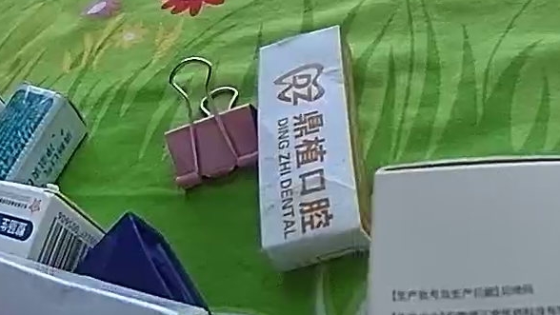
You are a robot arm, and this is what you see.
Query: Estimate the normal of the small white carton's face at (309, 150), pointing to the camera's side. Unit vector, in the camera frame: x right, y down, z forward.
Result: x=-0.37, y=-0.51, z=-0.77
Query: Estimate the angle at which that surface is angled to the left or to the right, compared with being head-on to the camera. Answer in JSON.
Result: {"direction": "left", "degrees": 23}
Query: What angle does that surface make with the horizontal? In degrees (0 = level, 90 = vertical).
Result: 3 degrees
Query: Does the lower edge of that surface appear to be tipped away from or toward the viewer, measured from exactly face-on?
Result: toward
